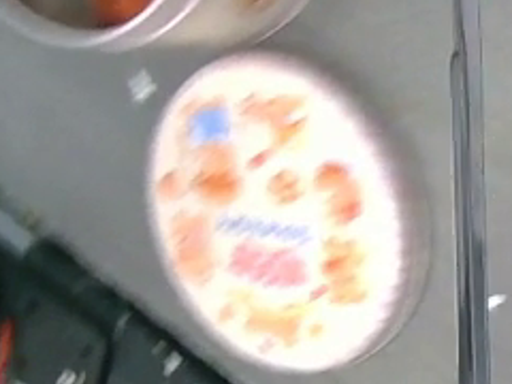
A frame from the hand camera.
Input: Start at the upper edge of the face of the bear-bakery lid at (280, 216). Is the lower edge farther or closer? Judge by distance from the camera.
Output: farther
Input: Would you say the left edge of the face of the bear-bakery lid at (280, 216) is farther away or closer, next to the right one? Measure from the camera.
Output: farther away
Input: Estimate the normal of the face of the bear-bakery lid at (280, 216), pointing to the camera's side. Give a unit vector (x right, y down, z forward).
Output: (-0.66, 0.15, -0.74)
